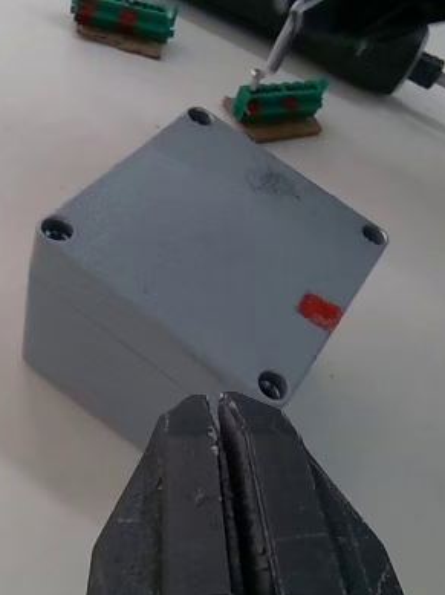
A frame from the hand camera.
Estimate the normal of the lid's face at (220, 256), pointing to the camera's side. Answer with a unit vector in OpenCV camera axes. x=0.35, y=-0.59, z=-0.73
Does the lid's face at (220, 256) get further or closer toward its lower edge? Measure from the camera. closer
